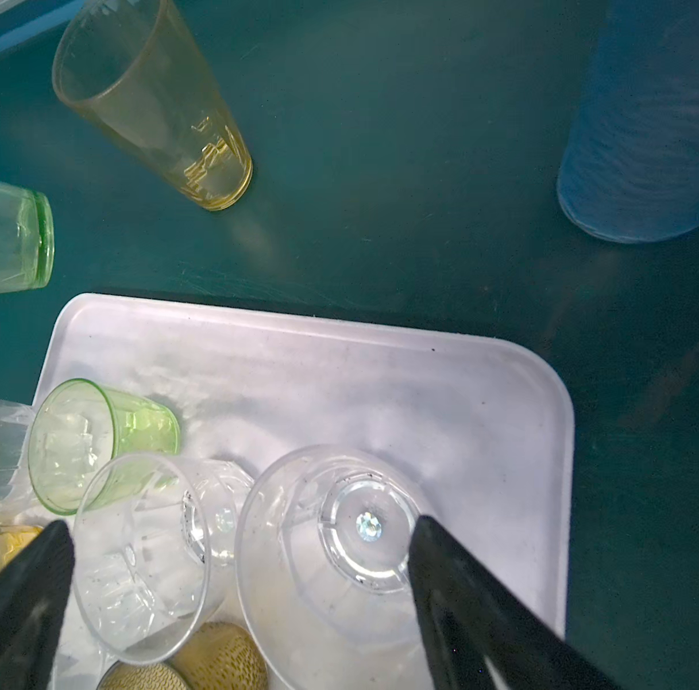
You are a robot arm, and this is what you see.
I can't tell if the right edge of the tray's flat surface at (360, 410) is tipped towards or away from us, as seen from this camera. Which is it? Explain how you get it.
Normal (right, down, forward): (-0.18, -0.20, -0.96)
Result: towards us
